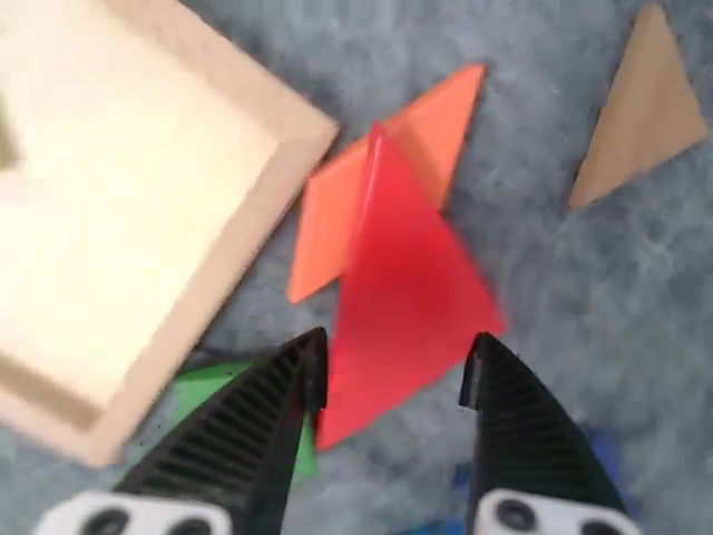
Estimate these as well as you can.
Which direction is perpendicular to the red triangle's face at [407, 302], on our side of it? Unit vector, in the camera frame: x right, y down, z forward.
(0.22, 0.40, -0.89)
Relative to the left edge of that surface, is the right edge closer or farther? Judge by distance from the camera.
Farther
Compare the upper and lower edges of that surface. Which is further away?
Lower
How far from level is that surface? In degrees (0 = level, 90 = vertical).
12 degrees
